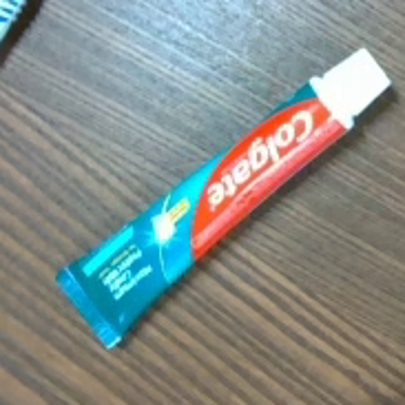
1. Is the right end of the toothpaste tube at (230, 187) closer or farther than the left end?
closer
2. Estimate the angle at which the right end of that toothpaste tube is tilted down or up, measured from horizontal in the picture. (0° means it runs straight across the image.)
40° up
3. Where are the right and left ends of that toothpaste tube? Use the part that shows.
(377, 65) and (76, 317)
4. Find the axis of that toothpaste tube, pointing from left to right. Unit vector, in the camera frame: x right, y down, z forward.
[0.72, -0.62, -0.32]
